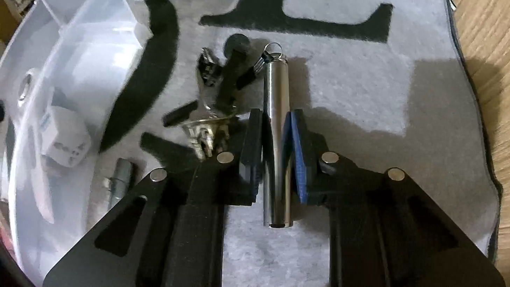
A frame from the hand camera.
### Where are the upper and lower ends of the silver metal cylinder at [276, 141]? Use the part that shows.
[275, 54] and [277, 228]

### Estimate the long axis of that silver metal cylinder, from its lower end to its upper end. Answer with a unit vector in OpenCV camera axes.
x=0.02, y=-0.98, z=0.19

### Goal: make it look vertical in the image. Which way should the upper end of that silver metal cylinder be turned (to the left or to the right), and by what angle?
turn it right by 1°

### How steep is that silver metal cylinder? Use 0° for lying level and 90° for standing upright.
2°

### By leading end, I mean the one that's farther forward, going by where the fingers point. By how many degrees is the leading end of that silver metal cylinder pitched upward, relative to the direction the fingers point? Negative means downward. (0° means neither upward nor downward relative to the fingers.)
43

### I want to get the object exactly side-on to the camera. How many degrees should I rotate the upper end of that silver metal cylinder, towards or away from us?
turn it towards us by 13°

